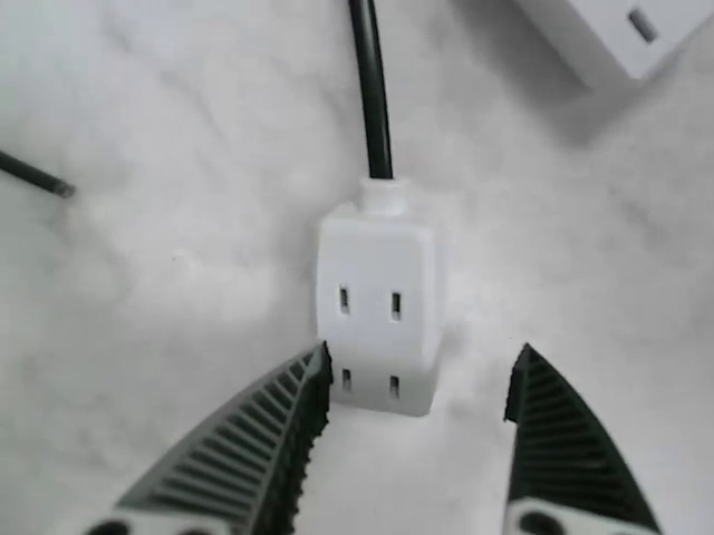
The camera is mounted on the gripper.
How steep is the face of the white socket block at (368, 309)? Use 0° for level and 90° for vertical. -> 19°
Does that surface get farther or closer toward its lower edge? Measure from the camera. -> farther
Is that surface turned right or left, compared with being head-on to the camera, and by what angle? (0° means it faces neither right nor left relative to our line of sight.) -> 19° left
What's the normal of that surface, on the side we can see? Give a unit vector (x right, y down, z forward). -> [-0.31, 0.38, -0.87]
